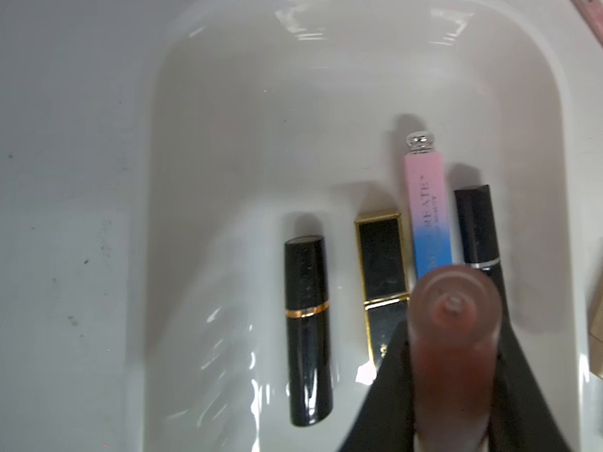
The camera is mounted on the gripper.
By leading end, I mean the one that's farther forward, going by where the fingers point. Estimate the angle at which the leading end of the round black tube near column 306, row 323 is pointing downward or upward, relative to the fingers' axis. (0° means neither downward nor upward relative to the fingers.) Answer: up by 59 deg
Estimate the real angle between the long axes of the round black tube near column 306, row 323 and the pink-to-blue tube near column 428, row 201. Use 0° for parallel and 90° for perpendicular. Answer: 4 deg
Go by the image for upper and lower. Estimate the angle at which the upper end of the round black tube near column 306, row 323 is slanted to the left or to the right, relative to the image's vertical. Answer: left by 2 deg
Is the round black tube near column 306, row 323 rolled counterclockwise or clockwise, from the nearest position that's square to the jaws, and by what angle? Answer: CCW by 4 deg
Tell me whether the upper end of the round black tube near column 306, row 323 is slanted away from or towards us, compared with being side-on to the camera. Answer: towards
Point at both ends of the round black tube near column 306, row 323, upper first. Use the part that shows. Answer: column 304, row 236 and column 309, row 426
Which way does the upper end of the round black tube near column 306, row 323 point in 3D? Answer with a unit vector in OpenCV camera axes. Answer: [-0.07, -0.99, -0.12]
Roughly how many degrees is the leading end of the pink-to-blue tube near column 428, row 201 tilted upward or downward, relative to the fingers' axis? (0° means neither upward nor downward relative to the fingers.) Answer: up by 58 deg
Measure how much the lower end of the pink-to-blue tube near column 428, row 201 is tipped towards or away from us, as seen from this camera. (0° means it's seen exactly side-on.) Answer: away by 4 deg
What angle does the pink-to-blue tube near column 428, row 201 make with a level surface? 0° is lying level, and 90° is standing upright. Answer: 2 deg
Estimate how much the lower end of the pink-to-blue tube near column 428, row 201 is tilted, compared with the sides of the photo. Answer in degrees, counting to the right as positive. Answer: 7
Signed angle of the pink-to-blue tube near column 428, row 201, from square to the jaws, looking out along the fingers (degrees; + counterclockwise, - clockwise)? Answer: 9
